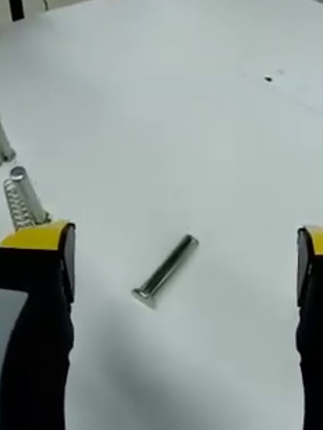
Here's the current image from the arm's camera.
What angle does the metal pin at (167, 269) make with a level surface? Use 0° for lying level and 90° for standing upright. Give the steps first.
Ends: upper (193, 237); lower (140, 299)
Axis, lower to upper (right, down, forward): x=0.59, y=-0.62, z=0.52
Up: x=0.02, y=-0.53, z=-0.85
Result: 6 degrees.
